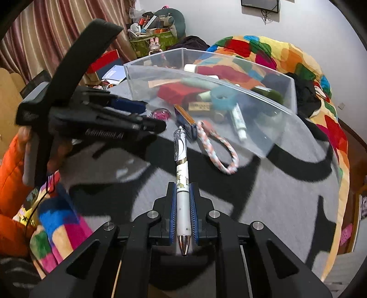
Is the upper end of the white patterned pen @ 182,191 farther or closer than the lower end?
farther

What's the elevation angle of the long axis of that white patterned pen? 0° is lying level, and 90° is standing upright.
4°

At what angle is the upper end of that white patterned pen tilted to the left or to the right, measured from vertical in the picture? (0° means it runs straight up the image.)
to the left by 2°

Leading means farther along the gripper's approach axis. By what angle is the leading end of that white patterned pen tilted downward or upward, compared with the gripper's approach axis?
upward by 33°

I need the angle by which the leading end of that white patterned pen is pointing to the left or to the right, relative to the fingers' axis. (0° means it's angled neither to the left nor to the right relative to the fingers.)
to the left by 2°

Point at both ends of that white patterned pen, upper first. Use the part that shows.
180,126 and 185,255

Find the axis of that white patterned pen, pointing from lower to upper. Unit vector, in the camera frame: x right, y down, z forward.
[-0.04, -0.73, 0.68]

